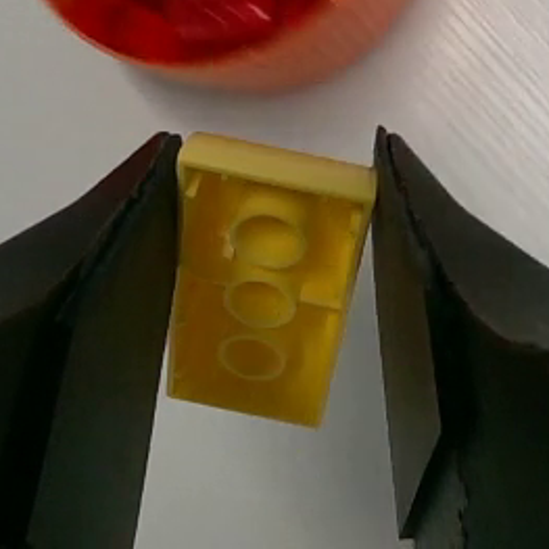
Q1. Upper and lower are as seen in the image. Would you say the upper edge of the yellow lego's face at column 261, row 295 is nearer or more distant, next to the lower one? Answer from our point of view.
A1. Nearer

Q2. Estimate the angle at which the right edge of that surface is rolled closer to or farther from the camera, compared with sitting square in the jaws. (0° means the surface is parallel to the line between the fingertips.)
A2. Closer to the camera by 2°

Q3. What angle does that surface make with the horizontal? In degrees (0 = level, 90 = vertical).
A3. 33°

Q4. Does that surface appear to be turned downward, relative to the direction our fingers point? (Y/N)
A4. N

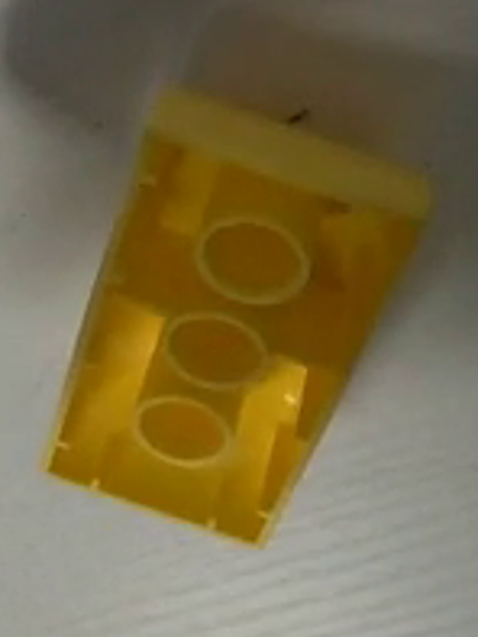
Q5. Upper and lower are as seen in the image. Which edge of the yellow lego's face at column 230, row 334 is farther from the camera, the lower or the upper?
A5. The lower edge

